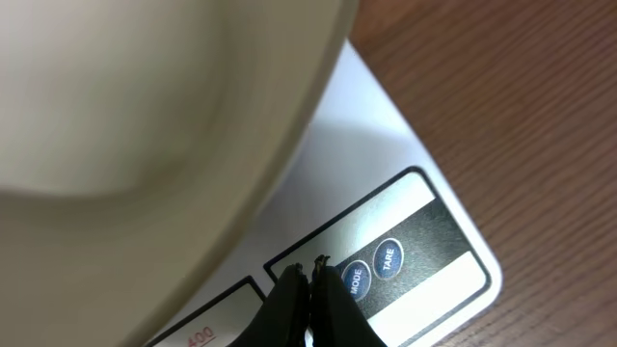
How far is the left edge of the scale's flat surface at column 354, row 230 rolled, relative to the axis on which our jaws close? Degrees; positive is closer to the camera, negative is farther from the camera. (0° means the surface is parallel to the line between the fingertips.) 2
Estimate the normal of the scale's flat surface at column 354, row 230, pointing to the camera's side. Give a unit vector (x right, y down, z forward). [0.02, 0.00, -1.00]
